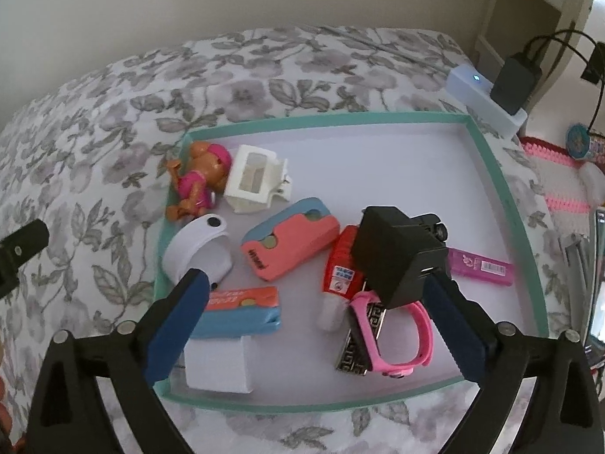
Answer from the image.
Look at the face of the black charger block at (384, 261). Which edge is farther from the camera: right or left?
Left.
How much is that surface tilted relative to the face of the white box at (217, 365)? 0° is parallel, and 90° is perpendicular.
67°.
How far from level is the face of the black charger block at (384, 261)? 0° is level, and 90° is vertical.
67°.
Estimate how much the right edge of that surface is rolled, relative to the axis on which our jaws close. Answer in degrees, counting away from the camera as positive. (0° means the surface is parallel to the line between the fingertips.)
-66
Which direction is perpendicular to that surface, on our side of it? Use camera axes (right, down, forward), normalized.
(-0.93, 0.00, -0.36)
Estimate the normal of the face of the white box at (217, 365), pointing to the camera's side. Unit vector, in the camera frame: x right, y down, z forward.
(-0.05, -0.33, -0.94)
